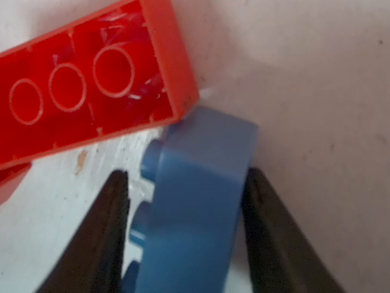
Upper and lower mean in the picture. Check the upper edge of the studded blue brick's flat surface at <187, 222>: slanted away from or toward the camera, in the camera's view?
Toward the camera
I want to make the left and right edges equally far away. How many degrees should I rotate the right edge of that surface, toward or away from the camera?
Turn it away from the camera by 15 degrees
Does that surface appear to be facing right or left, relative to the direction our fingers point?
Left
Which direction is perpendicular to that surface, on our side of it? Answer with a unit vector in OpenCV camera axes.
(-0.19, 0.39, -0.90)
